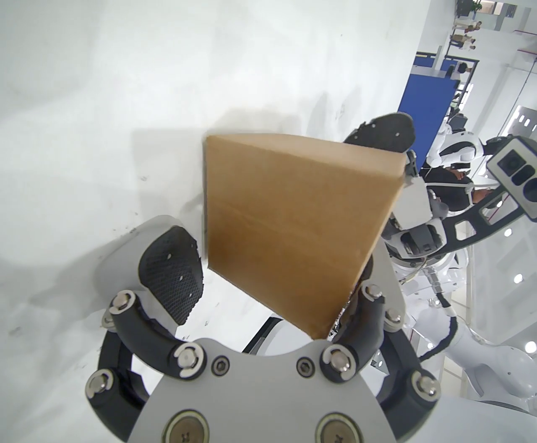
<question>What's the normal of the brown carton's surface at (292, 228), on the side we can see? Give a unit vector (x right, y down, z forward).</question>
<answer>x=-0.49, y=0.30, z=-0.82</answer>
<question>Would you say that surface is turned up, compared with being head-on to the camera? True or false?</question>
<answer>False.</answer>
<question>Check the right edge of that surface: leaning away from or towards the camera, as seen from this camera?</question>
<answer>Towards.</answer>
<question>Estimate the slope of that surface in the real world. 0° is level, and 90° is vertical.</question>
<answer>85°.</answer>
